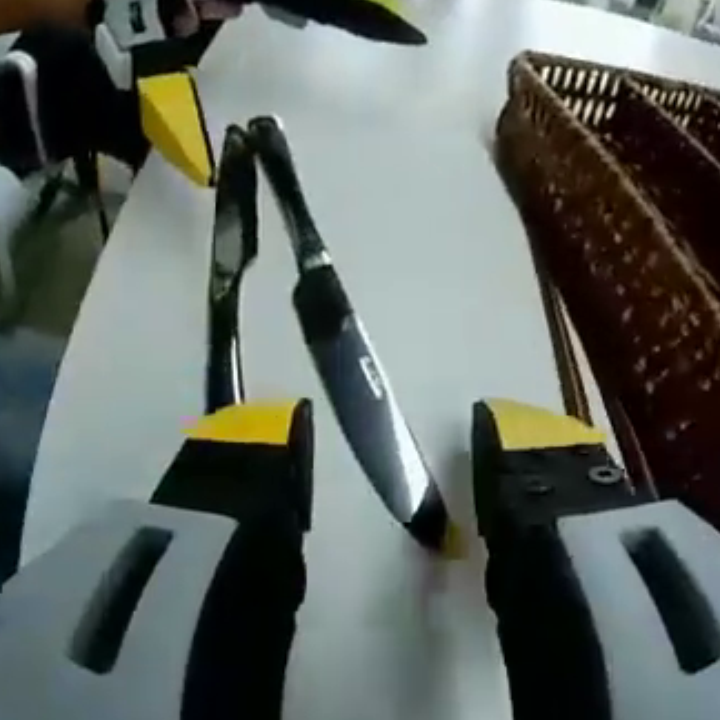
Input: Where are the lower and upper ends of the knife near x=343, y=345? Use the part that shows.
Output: x=437, y=563 and x=263, y=116
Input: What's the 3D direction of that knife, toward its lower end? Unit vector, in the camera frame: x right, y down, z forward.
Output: x=0.32, y=0.81, z=-0.49
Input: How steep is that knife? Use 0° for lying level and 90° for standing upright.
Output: 0 degrees
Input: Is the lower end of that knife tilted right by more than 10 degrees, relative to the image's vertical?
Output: yes
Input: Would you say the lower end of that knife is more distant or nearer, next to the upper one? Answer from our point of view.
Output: nearer
